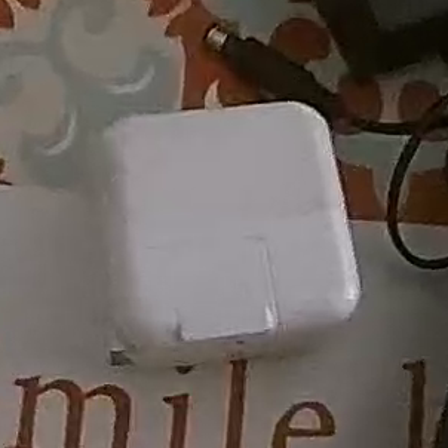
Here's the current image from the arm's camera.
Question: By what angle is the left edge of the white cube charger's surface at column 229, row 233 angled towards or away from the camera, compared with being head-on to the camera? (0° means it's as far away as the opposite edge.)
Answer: towards by 6°

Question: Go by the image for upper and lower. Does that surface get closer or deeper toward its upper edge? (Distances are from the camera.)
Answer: deeper

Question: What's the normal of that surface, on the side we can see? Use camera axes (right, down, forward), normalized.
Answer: x=0.10, y=-0.28, z=-0.95

